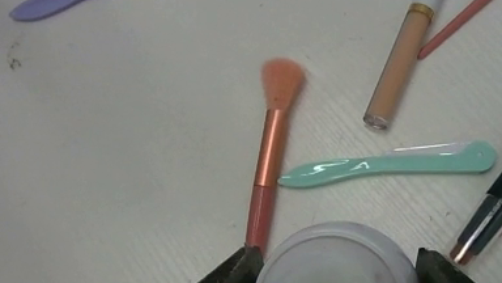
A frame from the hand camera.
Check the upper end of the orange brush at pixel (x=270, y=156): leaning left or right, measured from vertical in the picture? right
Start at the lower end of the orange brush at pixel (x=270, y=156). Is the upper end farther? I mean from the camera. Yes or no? yes
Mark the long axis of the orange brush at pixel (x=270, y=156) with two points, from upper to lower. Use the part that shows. (x=287, y=59) and (x=254, y=252)
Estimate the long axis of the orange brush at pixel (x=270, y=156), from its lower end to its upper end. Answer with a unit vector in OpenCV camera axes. x=0.18, y=-0.95, z=0.24
